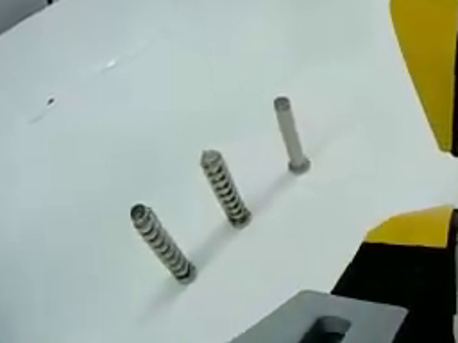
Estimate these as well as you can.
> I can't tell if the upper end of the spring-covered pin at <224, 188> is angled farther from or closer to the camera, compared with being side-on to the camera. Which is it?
Closer to the camera.
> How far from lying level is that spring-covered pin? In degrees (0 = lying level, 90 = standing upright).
88 deg.
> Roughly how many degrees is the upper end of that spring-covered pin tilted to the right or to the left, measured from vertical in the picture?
26 deg to the left.
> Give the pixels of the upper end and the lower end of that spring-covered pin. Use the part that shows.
<207, 149> and <244, 226>
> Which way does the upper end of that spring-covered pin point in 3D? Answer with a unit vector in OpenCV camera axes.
x=-0.29, y=-0.70, z=-0.65
